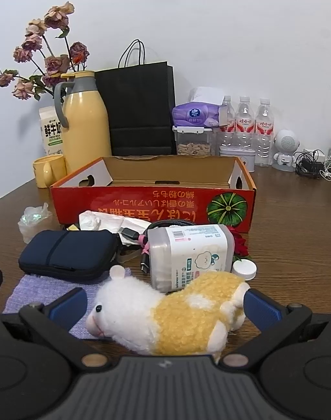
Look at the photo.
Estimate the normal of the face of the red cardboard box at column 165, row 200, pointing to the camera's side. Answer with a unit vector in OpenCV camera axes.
(-0.16, 0.46, -0.88)
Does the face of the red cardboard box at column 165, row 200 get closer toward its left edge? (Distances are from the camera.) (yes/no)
no
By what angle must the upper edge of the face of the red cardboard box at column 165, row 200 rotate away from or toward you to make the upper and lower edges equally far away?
turn it 25° away from me
